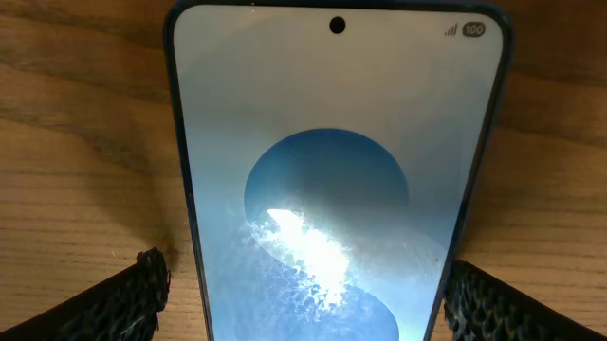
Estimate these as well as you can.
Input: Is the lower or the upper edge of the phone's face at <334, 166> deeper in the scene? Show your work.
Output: Normal (right, down, forward): [-0.02, 0.38, -0.93]
Result: Lower
